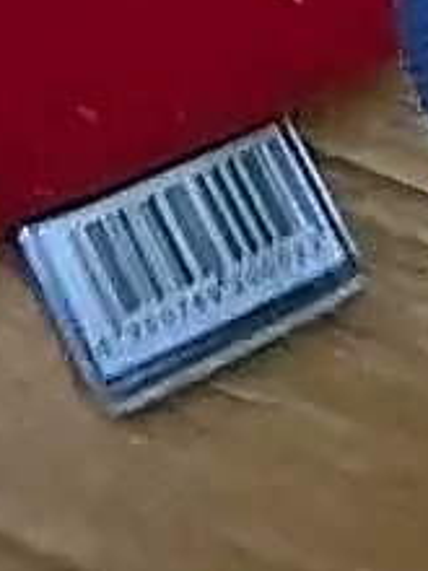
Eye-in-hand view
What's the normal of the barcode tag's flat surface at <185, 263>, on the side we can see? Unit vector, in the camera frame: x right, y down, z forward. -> [0.24, -0.10, -0.97]
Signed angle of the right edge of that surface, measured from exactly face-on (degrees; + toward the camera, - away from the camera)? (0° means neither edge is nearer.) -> -13
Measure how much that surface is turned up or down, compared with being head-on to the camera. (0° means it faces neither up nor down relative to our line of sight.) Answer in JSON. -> {"direction": "up", "degrees": 6}
